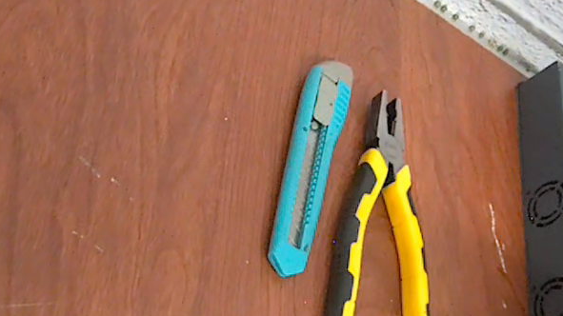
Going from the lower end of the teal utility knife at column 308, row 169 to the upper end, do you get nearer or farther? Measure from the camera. farther
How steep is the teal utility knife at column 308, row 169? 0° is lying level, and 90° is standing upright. 3°
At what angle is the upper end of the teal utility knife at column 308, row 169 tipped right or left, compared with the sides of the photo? right by 13°
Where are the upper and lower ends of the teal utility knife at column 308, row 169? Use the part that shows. column 333, row 60 and column 283, row 276
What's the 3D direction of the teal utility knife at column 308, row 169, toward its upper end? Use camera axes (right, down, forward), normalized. [0.22, -0.80, 0.56]
